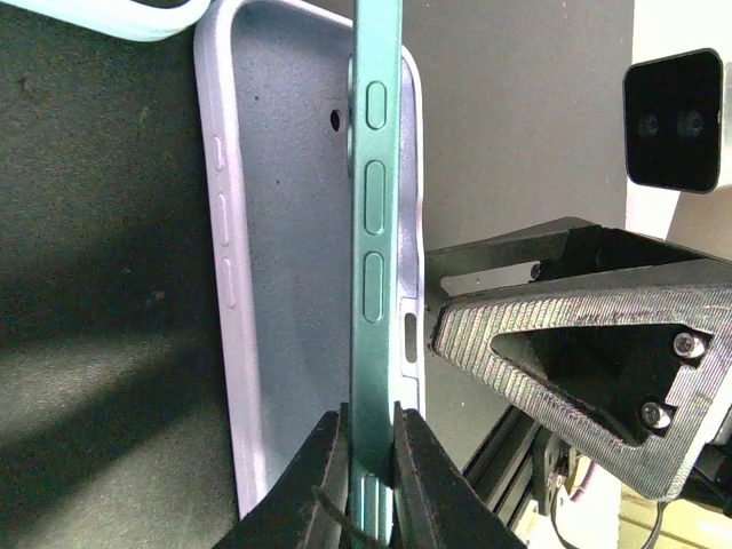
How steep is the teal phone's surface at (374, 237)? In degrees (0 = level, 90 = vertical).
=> 49 deg.
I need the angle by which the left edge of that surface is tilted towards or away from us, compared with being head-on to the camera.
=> Towards us by 4 deg.
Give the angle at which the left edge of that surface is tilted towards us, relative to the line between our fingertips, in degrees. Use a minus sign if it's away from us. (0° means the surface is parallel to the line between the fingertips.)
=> 4
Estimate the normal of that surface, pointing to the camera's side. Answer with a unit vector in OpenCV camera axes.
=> x=0.05, y=0.07, z=-1.00
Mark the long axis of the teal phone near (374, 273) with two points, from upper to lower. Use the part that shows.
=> (377, 0) and (371, 542)
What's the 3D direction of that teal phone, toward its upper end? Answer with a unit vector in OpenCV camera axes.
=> x=0.01, y=-1.00, z=-0.07
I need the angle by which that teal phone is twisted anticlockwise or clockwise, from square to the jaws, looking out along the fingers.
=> 0 deg.
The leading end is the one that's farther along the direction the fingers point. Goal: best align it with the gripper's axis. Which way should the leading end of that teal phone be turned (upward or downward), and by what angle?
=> Turn it downward by 69 deg.
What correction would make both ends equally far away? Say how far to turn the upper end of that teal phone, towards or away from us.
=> Turn it away from us by 5 deg.
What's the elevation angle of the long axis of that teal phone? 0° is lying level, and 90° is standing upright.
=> 3 deg.
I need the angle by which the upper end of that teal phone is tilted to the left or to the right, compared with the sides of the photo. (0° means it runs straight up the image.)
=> To the right by 1 deg.
